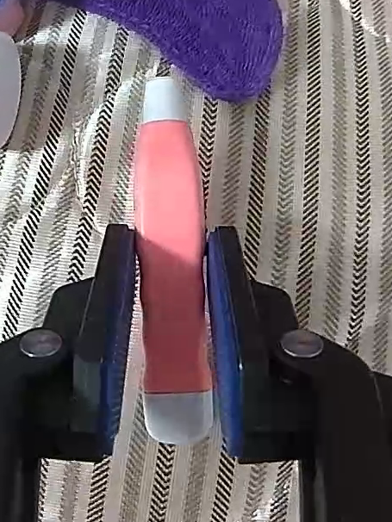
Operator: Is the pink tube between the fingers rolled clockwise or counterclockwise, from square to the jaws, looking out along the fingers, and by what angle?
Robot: 6° CCW.
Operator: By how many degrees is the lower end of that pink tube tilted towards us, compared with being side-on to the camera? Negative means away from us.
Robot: 12
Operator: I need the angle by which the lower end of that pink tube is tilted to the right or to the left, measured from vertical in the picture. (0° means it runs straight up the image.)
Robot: 4° right.
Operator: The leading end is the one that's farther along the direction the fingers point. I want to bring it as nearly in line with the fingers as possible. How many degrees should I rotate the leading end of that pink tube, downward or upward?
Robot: Turn it 48° down.
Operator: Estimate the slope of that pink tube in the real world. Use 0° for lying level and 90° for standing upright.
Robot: 1°.
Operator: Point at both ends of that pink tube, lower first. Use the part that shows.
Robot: [185, 444] and [157, 78]
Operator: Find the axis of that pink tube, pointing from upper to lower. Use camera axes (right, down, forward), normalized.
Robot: (0.09, 0.98, -0.18)
